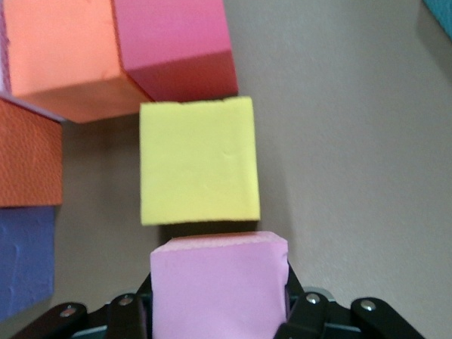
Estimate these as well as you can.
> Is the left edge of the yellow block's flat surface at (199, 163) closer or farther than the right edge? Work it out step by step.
Normal (right, down, forward): [-0.11, -0.13, -0.99]
Result: Farther
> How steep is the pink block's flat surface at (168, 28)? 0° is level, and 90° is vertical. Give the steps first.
Normal (right, down, forward): [-0.13, -0.09, -0.99]
Up: [-0.11, -0.10, -0.99]
Result: 1°
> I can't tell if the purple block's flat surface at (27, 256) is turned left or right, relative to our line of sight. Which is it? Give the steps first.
Normal (right, down, forward): [0.99, -0.04, -0.12]
Result: Right
